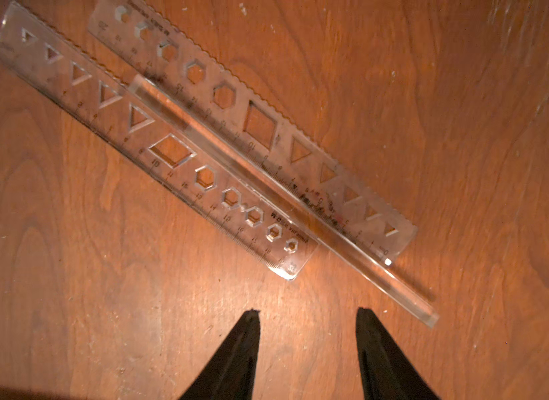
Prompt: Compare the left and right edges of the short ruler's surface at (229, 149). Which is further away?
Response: left

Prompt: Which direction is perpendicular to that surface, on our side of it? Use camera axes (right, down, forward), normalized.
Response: (-0.14, 0.12, -0.98)

